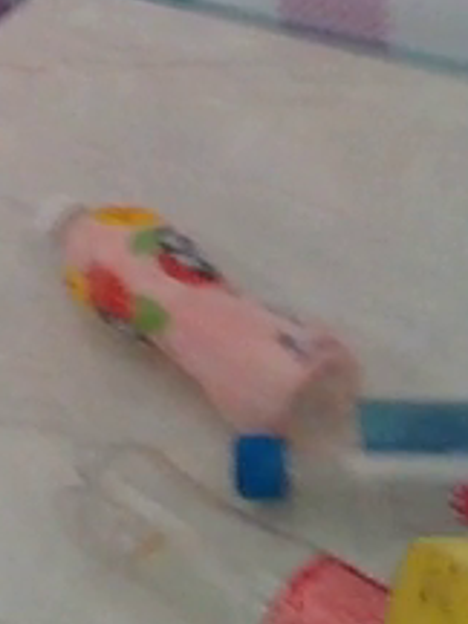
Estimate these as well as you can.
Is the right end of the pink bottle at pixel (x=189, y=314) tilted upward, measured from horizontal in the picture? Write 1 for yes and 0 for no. 0
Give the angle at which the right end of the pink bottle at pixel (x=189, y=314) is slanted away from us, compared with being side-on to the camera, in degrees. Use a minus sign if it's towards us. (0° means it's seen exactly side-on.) -33
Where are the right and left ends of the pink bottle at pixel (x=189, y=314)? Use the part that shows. (x=337, y=427) and (x=53, y=210)
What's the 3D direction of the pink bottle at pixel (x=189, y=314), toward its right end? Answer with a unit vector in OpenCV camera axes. (0.68, 0.52, -0.51)
